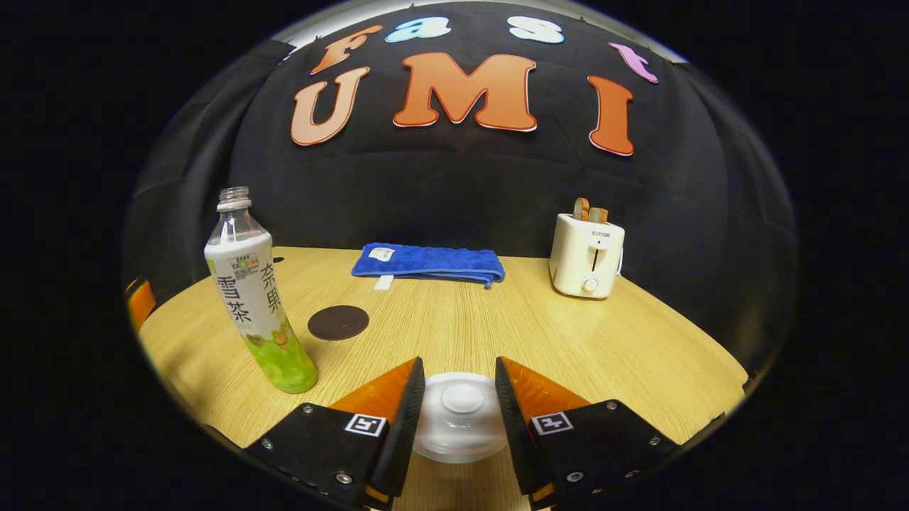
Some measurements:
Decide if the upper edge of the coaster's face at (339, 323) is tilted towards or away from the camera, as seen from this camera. Away.
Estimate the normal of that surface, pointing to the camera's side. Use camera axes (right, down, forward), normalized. x=0.04, y=-0.96, z=-0.28
